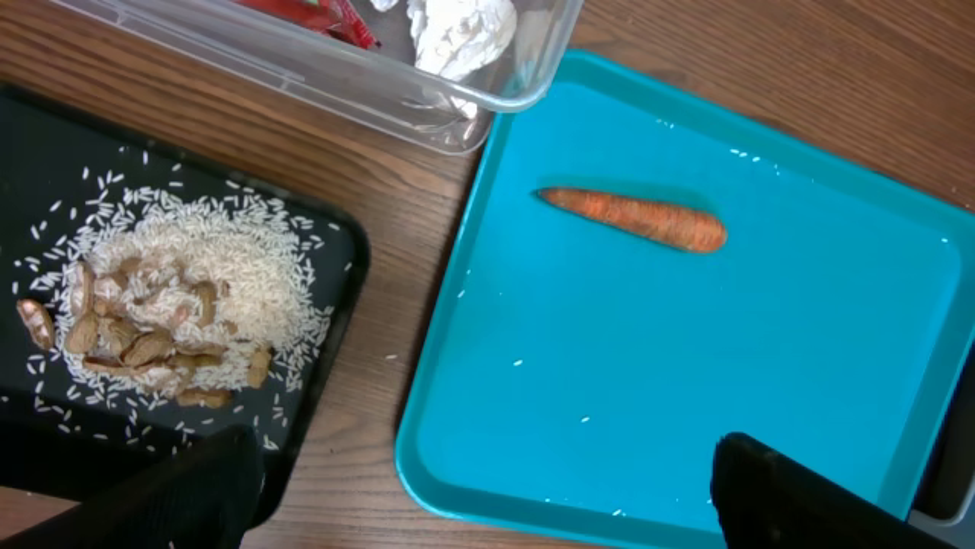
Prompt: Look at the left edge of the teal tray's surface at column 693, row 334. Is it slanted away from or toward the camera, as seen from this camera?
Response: toward

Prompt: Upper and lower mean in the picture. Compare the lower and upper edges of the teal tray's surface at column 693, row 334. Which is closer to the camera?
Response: upper

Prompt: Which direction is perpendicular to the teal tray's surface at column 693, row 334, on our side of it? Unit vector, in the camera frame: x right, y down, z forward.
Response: x=0.20, y=0.13, z=-0.97

